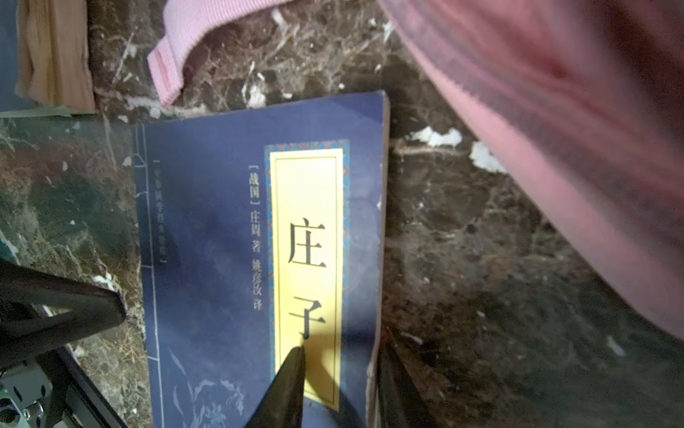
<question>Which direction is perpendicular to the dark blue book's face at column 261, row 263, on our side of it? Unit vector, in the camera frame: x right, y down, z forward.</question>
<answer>[-0.37, 0.08, -0.93]</answer>
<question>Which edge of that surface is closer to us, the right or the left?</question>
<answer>the right edge</answer>
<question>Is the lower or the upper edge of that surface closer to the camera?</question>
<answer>the upper edge</answer>
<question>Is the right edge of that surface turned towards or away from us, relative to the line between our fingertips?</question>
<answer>towards</answer>
